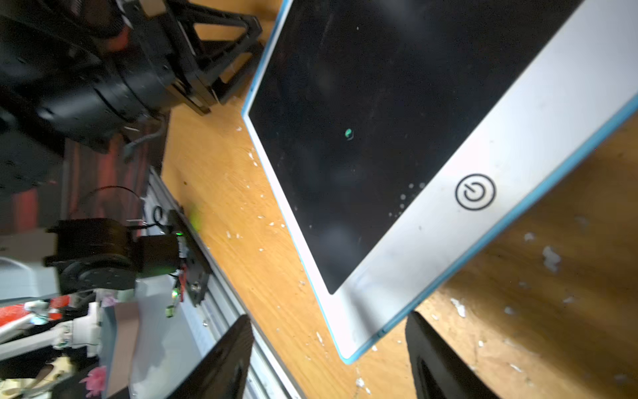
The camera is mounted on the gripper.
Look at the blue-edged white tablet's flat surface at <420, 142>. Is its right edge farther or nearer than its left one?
nearer
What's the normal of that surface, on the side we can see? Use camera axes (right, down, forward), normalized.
x=-0.77, y=-0.05, z=-0.63
